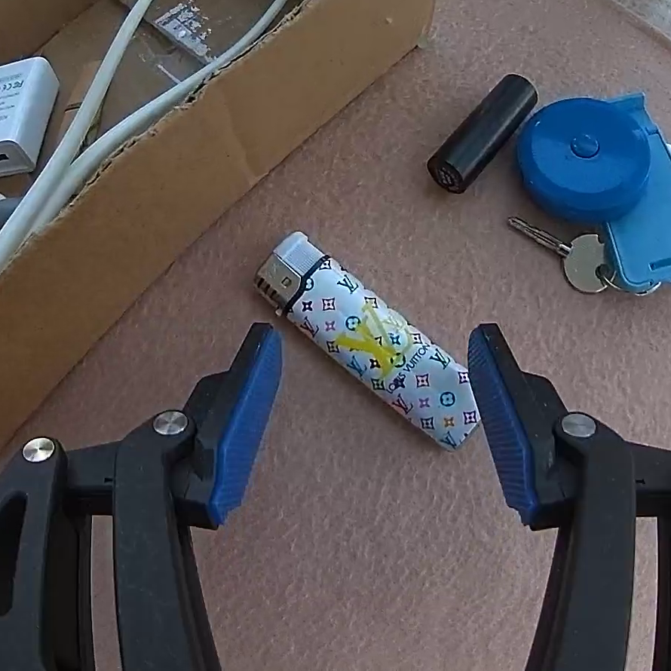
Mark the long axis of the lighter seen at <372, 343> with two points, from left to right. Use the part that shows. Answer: <270, 253> and <477, 428>
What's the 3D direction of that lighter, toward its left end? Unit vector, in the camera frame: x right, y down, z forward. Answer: [-0.74, -0.66, 0.13]
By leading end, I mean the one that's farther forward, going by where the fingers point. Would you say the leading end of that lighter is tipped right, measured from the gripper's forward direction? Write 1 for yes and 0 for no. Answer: 0
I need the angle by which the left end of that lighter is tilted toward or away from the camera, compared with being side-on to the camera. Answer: 4° away.
